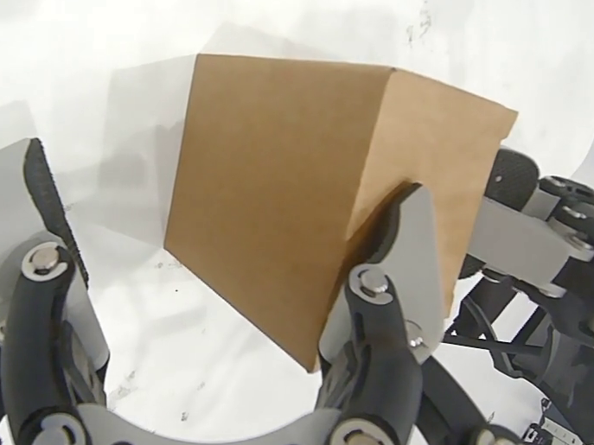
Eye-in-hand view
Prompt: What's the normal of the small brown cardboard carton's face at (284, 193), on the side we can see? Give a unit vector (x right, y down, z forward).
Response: (-0.61, 0.08, -0.79)

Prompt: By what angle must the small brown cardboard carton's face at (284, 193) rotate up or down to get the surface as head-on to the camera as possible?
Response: Turn it 2 deg up.

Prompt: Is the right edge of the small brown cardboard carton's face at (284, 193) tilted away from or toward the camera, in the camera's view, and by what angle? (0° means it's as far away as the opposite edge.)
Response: 39 deg toward the camera.

